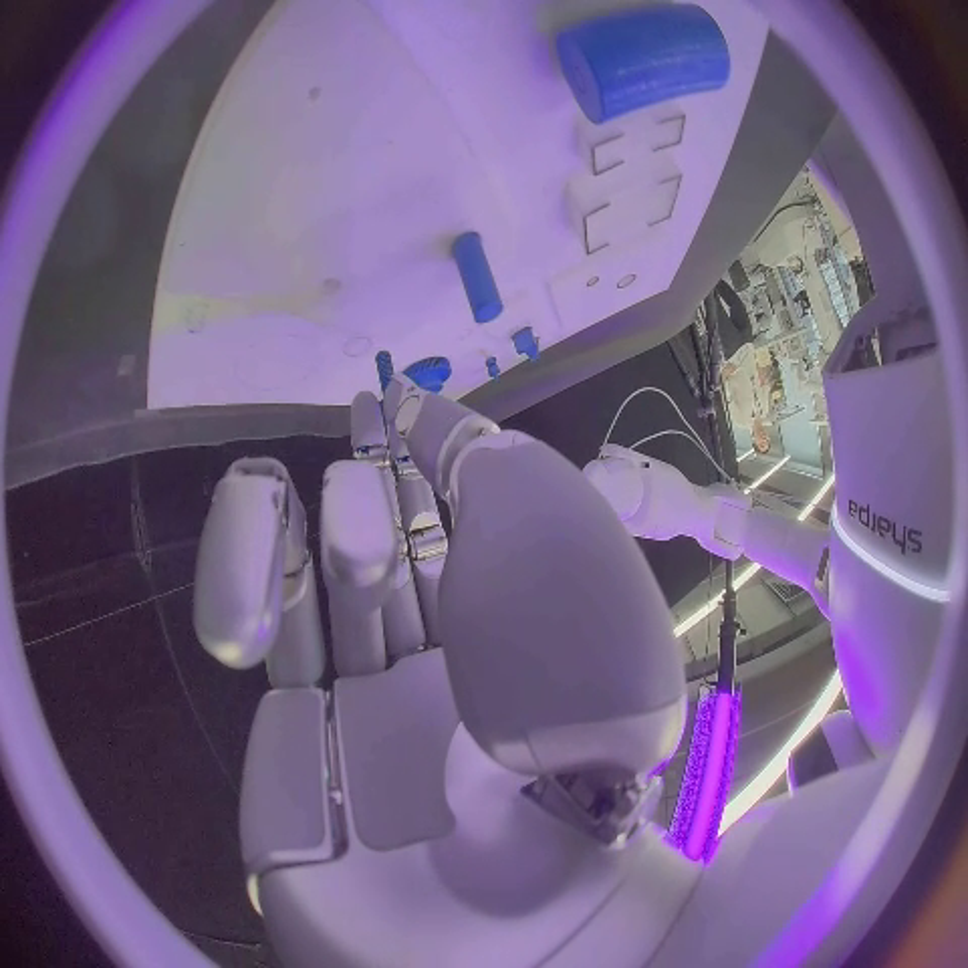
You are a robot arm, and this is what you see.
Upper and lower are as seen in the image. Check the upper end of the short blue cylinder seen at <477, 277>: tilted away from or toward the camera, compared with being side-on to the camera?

away from the camera

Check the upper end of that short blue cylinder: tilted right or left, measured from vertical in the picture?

left

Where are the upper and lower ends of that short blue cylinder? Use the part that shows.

<462, 234> and <490, 320>

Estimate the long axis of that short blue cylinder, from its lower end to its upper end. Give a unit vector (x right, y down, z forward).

(-0.29, -0.95, 0.08)

